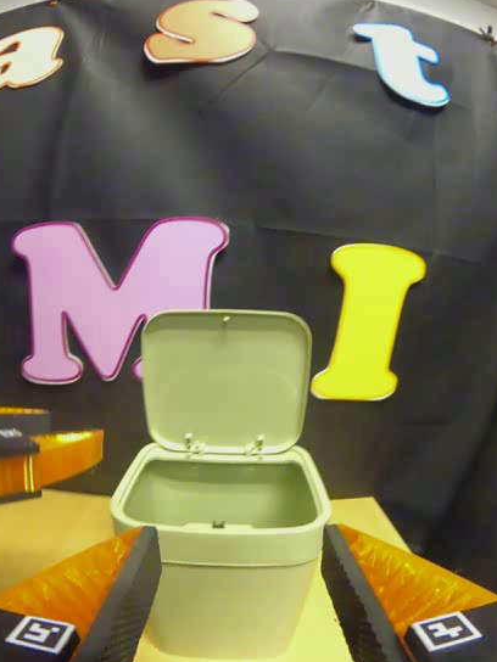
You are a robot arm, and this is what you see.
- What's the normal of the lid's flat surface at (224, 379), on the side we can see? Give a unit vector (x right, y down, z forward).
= x=0.01, y=0.18, z=-0.98
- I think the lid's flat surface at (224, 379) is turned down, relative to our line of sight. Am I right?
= Yes
